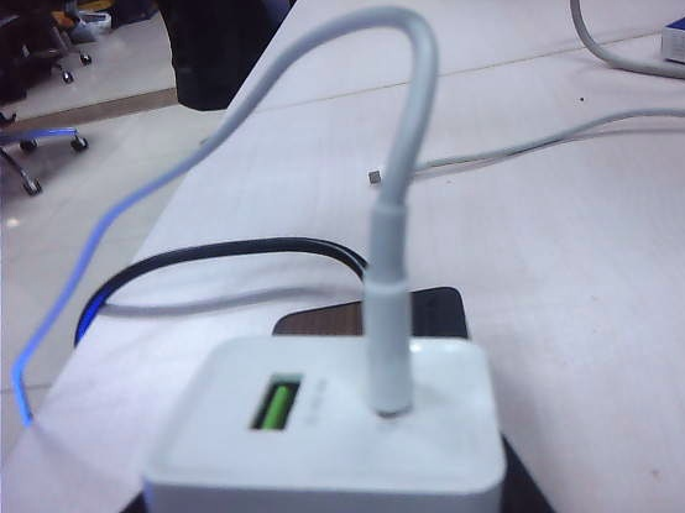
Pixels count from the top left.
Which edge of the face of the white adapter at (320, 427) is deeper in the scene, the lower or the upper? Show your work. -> Normal (right, down, forward): (-0.06, -0.84, -0.53)
Result: the upper edge
